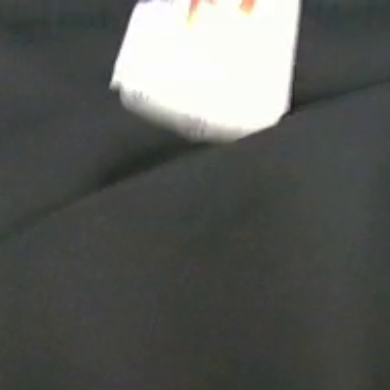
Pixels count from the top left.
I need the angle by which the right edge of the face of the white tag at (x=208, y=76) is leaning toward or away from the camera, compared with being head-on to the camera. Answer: Toward by 1 degree
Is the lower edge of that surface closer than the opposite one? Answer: Yes
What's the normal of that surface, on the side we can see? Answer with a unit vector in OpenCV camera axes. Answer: x=-0.03, y=-0.25, z=-0.97
